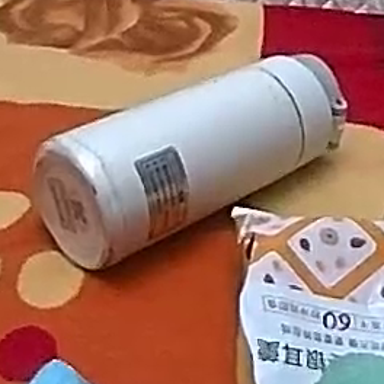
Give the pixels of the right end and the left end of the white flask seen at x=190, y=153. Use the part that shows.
x=340, y=87 and x=40, y=220
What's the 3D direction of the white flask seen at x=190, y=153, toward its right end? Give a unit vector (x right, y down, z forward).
[0.75, -0.36, 0.56]
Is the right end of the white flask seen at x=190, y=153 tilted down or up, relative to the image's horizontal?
up
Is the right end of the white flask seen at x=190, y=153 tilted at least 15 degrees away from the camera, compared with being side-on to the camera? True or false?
true
